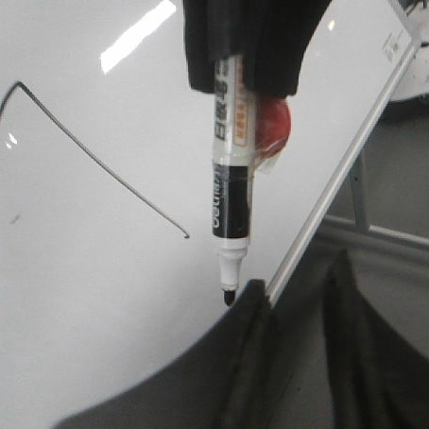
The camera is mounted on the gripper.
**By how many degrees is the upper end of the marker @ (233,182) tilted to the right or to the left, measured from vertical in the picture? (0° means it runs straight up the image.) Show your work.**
Ends: upper (236,55); lower (229,305)
Result: Right by 1 degree.

